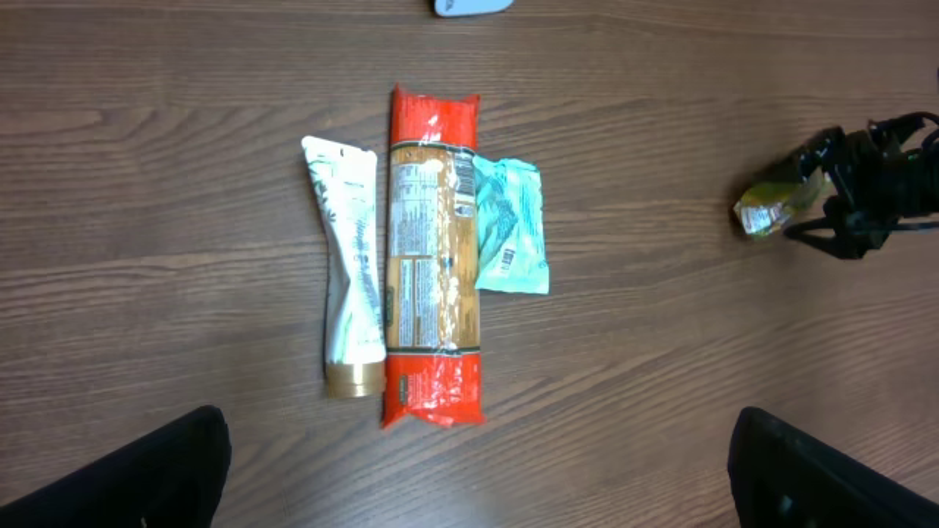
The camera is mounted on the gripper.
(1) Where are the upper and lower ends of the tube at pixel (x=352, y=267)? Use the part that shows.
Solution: (x=344, y=136) and (x=360, y=396)
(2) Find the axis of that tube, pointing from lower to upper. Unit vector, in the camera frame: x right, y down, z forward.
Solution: (-0.09, -0.99, 0.14)
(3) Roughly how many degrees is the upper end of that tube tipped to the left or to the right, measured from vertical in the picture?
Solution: to the left by 4°
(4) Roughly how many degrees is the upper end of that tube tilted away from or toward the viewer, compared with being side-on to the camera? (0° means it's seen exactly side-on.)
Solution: away from the viewer by 9°
